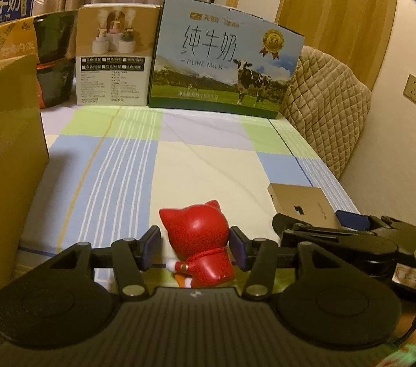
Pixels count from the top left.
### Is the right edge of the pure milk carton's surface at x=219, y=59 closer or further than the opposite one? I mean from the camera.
further

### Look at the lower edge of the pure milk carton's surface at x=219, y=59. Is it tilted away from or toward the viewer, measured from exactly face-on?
away

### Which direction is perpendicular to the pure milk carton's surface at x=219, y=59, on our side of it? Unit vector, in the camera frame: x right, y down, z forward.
x=0.27, y=0.69, z=-0.67

